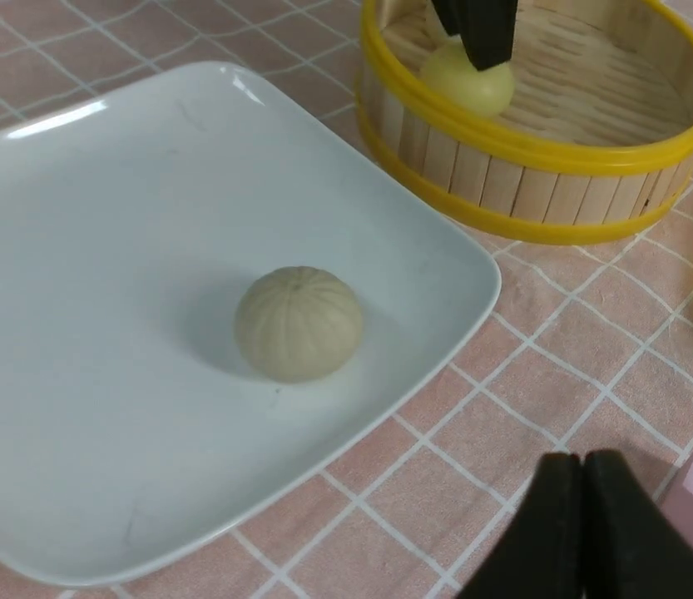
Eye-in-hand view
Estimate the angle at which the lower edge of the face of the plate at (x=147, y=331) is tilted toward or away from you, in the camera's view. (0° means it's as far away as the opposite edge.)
Toward by 39 degrees
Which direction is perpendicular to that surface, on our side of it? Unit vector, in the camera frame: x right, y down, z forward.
[0.02, -0.65, -0.76]
